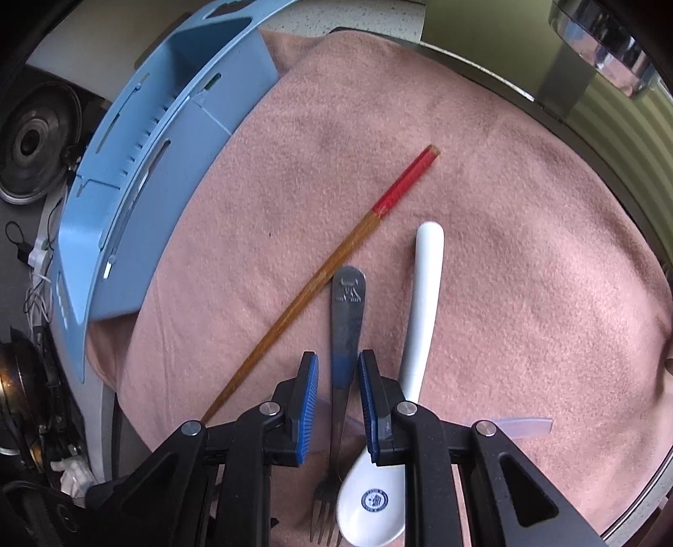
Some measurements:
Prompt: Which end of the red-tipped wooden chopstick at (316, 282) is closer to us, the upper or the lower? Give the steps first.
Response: Ends: upper (436, 147); lower (202, 423)
Axis, lower to upper (right, down, forward): (0.65, -0.75, -0.13)
Result: The upper end.

